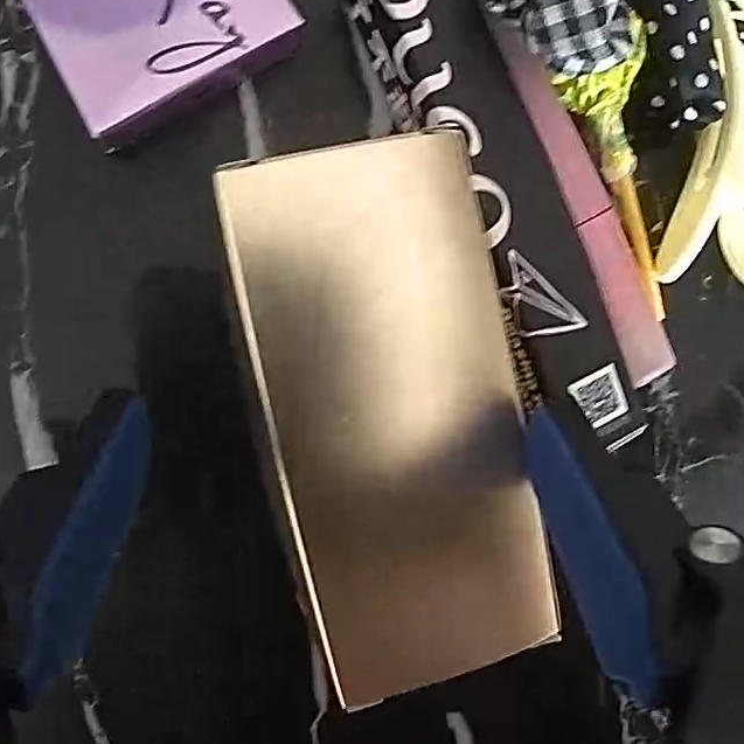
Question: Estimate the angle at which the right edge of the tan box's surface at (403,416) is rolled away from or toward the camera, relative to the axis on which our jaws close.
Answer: 8 deg away from the camera.

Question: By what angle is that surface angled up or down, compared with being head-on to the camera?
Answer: 8 deg down.

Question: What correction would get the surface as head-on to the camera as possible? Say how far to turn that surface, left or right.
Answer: Turn it 15 deg left.

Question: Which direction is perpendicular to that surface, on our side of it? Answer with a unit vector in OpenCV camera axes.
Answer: (0.21, 0.07, -0.98)

